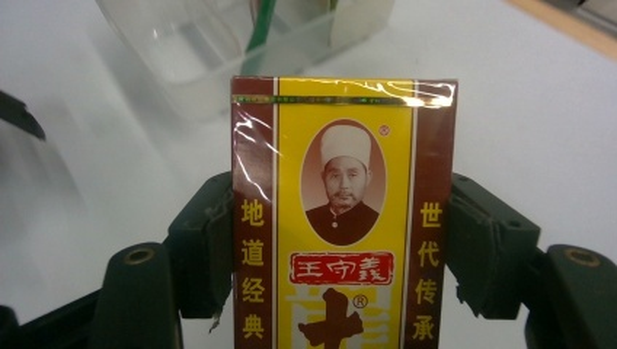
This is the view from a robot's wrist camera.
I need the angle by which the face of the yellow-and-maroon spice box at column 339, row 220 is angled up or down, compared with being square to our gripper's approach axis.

11 degrees up.

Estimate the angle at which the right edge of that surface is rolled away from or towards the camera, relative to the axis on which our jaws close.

0 degrees.

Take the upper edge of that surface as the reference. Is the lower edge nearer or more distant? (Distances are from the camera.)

More distant.

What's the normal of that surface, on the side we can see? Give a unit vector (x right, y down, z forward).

(0.01, 0.11, -0.99)

